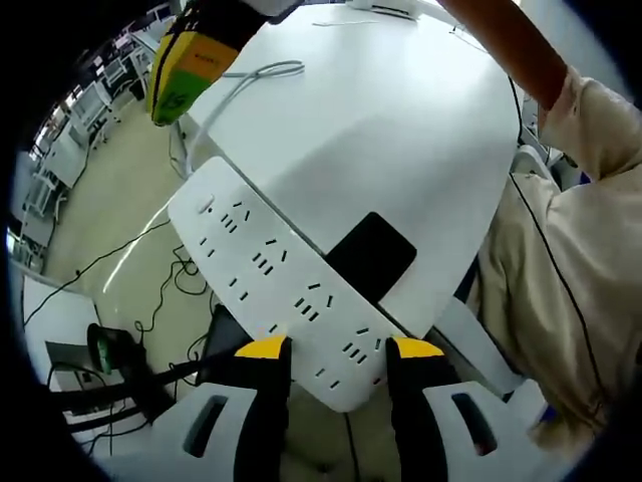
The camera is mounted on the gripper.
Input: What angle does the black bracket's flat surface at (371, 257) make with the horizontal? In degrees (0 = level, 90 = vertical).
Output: 2 degrees
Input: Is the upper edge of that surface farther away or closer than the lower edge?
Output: Farther away
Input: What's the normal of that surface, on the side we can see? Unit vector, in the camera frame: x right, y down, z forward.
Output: (-0.01, -0.29, -0.96)
